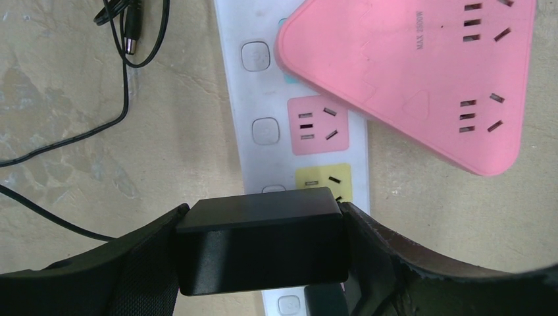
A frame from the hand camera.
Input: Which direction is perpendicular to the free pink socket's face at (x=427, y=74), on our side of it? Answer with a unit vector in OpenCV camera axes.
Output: [0.03, 0.27, -0.96]
